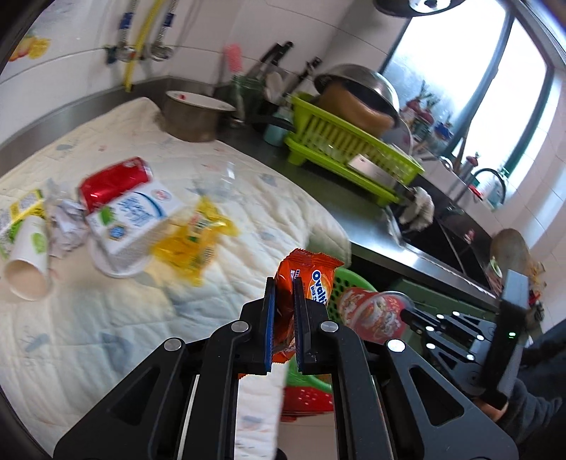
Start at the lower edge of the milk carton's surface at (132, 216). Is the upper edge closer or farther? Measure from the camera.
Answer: Farther.
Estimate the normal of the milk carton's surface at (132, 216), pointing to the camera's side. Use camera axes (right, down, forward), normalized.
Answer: x=0.39, y=-0.63, z=-0.68
